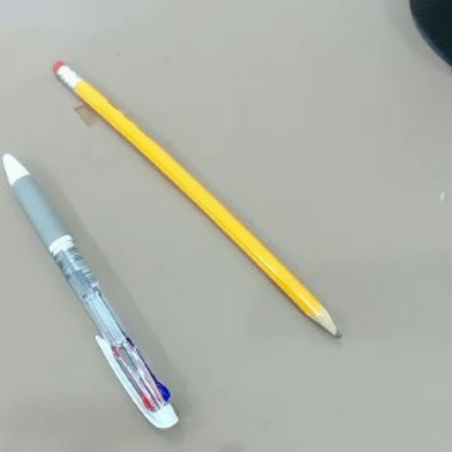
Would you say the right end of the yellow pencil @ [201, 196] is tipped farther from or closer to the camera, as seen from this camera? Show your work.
Ends: right [339, 335]; left [54, 65]
Axis, left to right (right, down, forward): x=0.71, y=0.69, z=-0.17
Result: Closer to the camera
